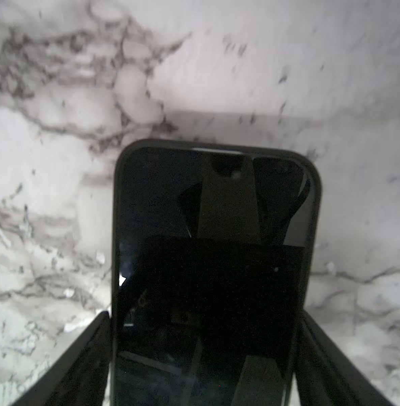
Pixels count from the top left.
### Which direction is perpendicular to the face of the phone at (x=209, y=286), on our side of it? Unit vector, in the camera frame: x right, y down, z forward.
[-0.08, 0.16, -0.98]

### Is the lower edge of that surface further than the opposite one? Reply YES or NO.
YES

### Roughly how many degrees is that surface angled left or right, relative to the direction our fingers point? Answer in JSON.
{"direction": "left", "degrees": 4}

